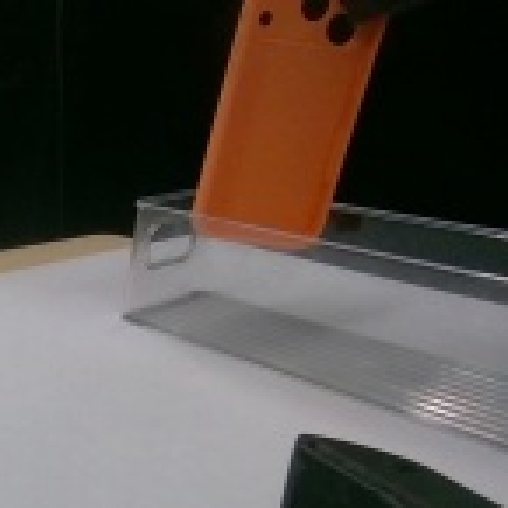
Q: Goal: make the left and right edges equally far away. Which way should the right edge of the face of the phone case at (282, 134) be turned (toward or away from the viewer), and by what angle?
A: turn it 11° toward the viewer
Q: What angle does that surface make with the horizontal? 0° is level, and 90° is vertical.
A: 81°
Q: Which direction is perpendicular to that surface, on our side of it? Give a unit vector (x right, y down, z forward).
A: x=0.17, y=0.09, z=-0.98
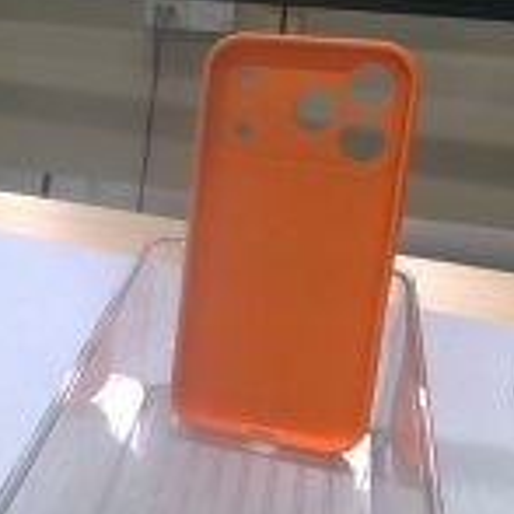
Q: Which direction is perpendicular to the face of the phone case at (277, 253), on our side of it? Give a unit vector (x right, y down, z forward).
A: x=-0.05, y=0.18, z=-0.98
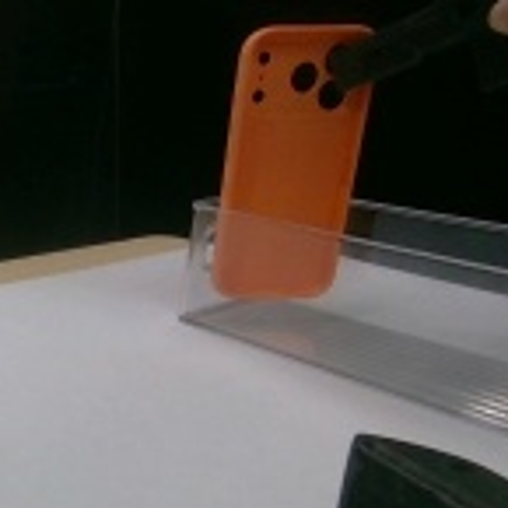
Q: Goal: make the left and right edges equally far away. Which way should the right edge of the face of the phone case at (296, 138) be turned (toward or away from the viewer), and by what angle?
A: turn it 21° toward the viewer
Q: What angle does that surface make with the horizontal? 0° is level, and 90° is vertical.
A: 86°
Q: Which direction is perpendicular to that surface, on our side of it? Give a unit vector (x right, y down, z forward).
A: x=0.33, y=0.21, z=-0.92
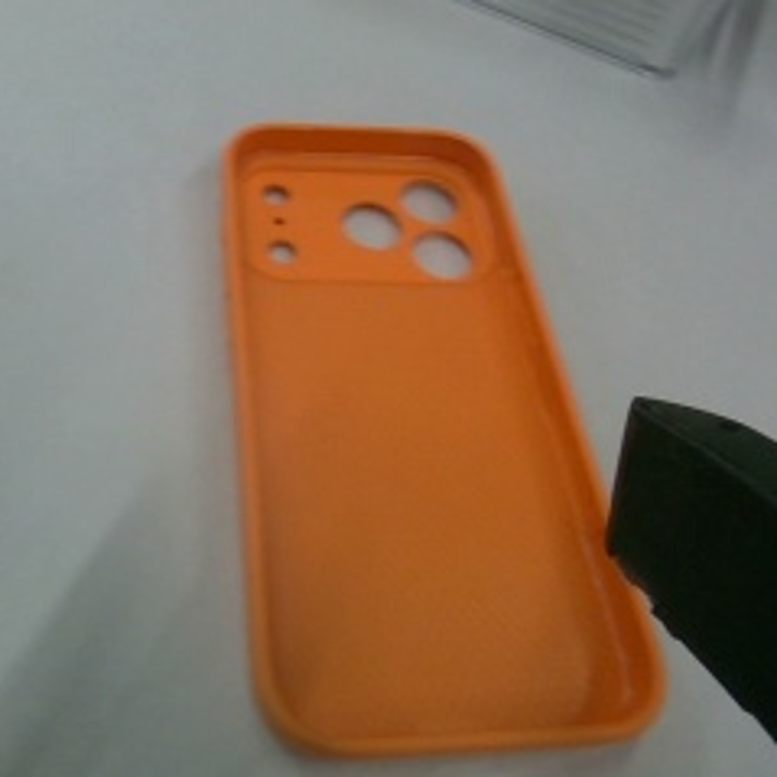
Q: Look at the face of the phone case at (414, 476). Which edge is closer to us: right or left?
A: left
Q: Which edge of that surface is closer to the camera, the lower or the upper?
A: lower
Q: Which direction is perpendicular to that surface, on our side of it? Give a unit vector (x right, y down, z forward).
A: x=0.30, y=-0.52, z=-0.80
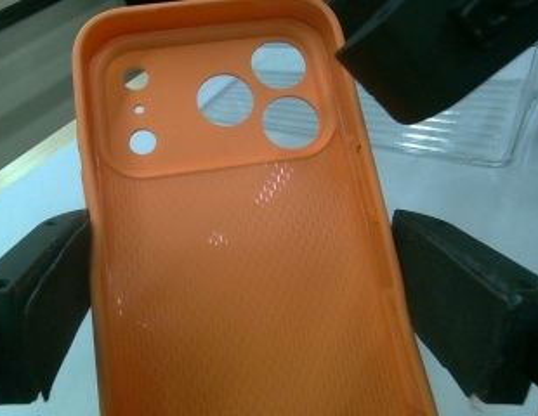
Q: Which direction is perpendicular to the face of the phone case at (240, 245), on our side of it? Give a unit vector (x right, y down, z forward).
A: x=0.20, y=-0.22, z=-0.95
